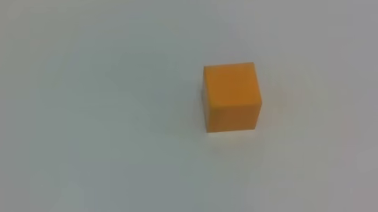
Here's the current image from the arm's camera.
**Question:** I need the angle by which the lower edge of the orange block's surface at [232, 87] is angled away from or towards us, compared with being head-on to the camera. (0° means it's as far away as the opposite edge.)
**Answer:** 35° towards.

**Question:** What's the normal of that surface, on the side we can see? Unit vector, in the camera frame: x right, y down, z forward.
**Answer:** x=0.02, y=-0.53, z=-0.85

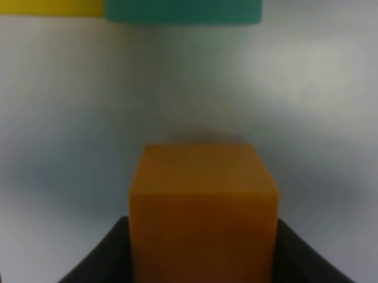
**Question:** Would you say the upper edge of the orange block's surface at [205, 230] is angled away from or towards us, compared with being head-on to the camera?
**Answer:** Towards.

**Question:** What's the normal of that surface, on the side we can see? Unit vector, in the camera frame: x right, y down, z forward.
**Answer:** x=0.05, y=0.25, z=-0.97

